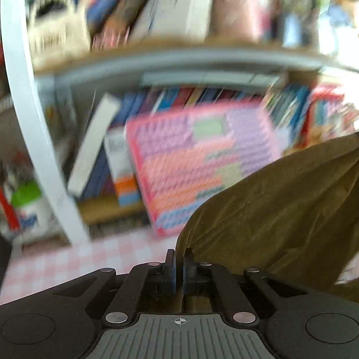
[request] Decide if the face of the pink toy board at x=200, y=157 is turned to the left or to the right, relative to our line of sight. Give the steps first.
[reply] Normal (right, down, forward): [0.27, -0.04, -0.96]
Result: right
